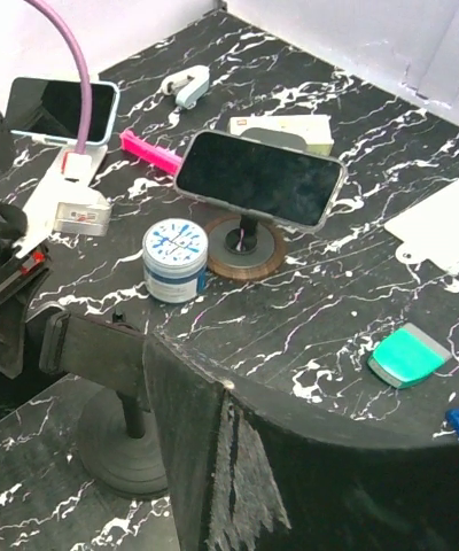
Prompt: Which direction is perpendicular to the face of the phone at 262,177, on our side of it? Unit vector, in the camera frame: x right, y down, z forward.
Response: (-0.07, -0.25, -0.97)

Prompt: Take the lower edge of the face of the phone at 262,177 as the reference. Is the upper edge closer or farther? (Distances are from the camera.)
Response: farther

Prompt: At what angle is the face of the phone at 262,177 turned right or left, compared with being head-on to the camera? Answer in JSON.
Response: {"direction": "left", "degrees": 2}

